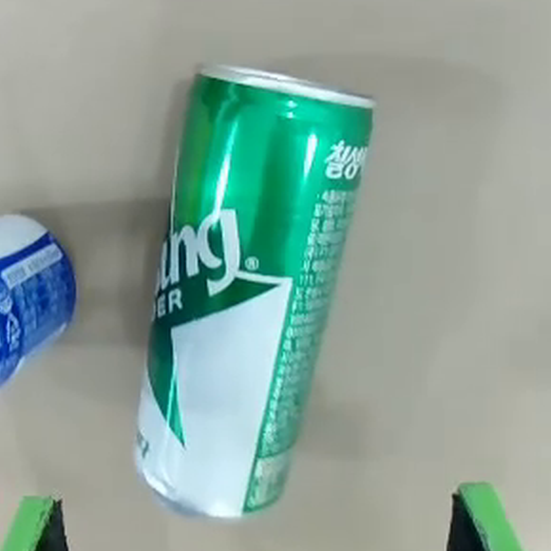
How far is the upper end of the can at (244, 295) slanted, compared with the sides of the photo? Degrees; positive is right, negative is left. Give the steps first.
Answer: Ends: upper (288, 76); lower (200, 515)
Result: 11
